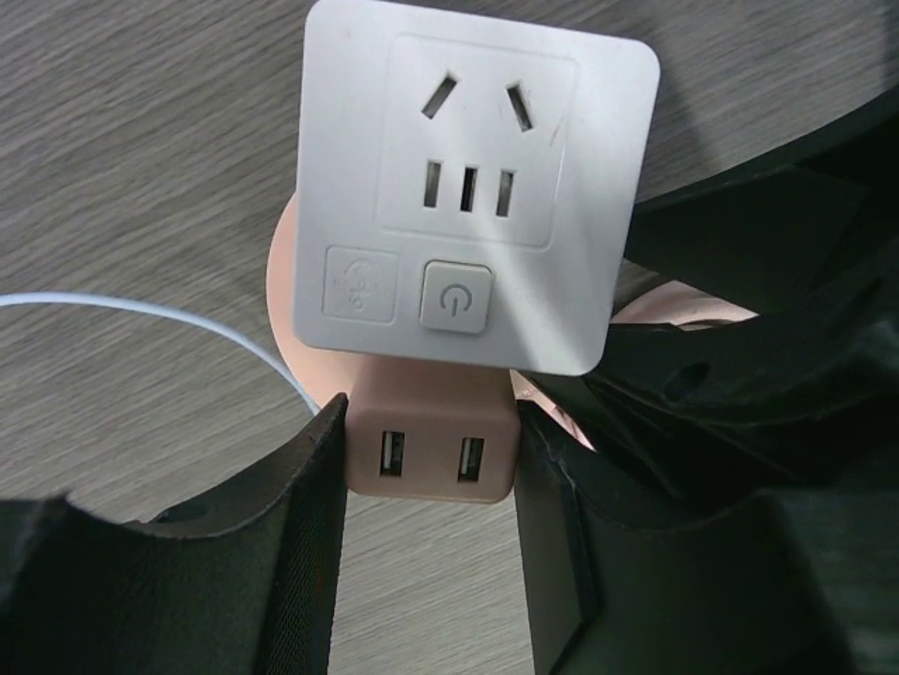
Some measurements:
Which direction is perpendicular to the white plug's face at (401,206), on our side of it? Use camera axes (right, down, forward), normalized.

[0.03, 0.26, -0.96]

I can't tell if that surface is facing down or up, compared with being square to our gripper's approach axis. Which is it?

Up

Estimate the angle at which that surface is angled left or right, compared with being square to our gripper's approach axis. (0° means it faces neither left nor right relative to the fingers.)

1 degree right

